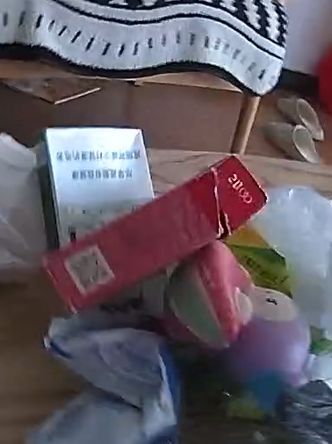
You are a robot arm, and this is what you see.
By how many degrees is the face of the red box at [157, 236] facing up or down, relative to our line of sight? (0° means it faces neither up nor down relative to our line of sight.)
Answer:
13° up
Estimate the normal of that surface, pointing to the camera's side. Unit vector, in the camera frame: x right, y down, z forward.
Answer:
(0.14, -0.25, -0.96)
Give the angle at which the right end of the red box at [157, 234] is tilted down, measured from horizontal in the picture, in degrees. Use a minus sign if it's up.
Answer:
-29
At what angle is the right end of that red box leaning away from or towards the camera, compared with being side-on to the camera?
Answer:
13° away from the camera
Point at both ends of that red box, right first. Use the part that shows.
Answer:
[257, 179] and [57, 291]
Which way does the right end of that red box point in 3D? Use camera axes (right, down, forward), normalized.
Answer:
(0.84, -0.48, 0.24)
